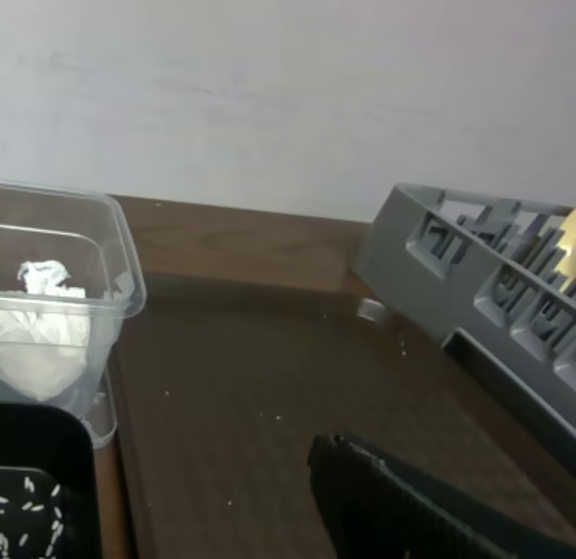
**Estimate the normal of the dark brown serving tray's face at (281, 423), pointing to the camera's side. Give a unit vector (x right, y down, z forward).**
[0.34, -0.83, -0.44]

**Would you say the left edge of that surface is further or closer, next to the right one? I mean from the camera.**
Closer.

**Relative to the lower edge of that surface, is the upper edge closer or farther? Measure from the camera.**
Farther.

